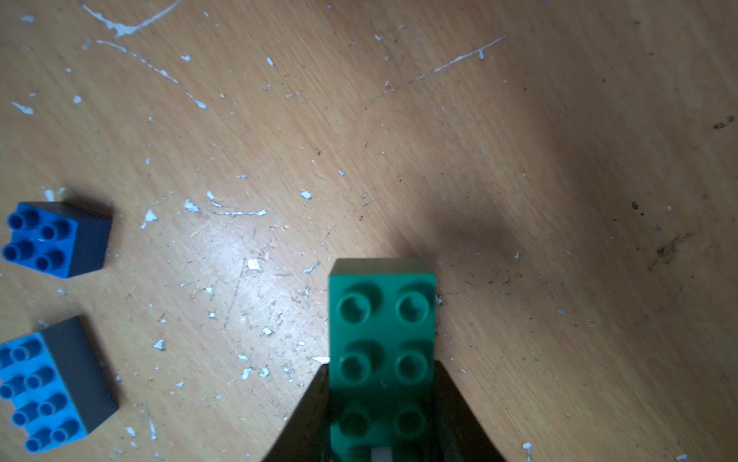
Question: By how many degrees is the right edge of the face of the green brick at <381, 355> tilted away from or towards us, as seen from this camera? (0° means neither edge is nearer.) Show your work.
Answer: Normal (right, down, forward): [0.01, 0.06, -1.00]
Result: away by 3°

